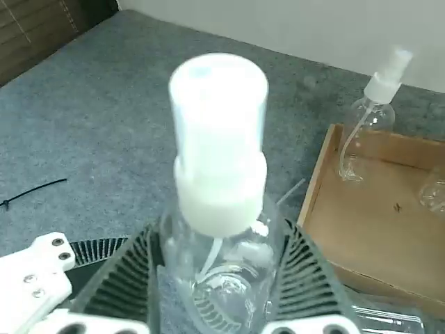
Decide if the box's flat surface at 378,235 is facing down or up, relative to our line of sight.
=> Up
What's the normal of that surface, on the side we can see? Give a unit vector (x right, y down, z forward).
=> [-0.15, -0.60, -0.79]
